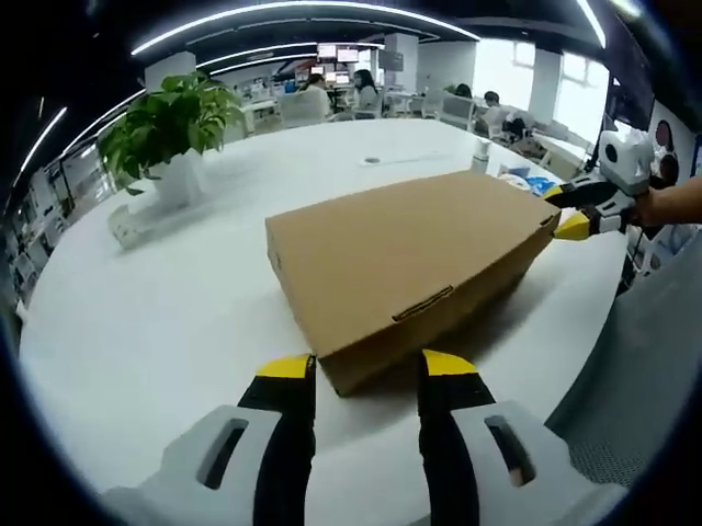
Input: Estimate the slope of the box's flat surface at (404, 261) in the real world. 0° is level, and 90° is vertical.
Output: 4 deg
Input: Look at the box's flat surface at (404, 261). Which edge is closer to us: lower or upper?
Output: The lower edge
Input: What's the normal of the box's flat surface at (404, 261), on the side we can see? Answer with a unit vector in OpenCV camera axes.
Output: (-0.07, -0.74, -0.67)
